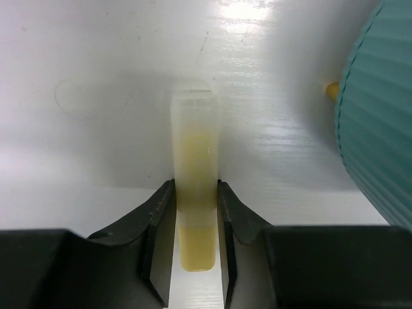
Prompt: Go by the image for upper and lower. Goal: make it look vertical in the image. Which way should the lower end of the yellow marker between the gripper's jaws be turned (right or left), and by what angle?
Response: Turn it left by 2 deg

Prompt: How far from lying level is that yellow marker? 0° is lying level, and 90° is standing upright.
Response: 7 deg

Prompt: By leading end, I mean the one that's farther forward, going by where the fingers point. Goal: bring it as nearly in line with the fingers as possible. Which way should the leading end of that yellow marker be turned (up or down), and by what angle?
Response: Turn it down by 63 deg

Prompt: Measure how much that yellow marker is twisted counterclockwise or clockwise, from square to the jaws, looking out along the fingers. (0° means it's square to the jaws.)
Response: 0 deg

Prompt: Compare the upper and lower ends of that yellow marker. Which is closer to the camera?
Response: Upper

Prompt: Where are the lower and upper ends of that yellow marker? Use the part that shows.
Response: column 199, row 270 and column 192, row 90

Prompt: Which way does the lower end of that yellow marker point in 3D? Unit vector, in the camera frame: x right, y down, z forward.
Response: (0.02, 0.92, 0.39)

